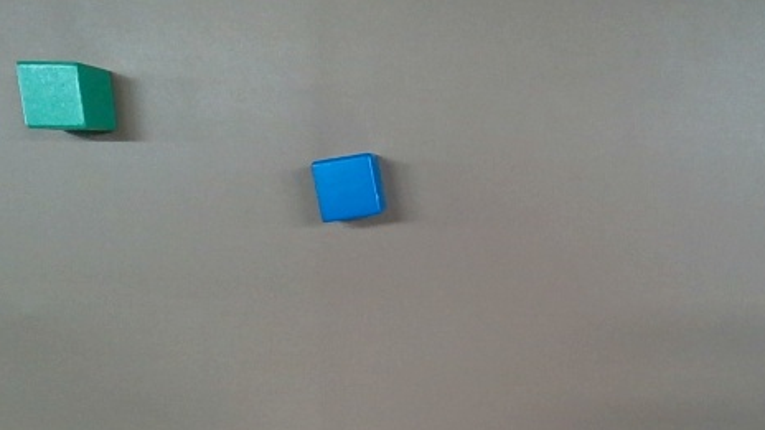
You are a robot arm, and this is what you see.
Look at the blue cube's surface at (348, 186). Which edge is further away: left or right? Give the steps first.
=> Normal (right, down, forward): x=-0.13, y=0.06, z=-0.99
Result: Left.
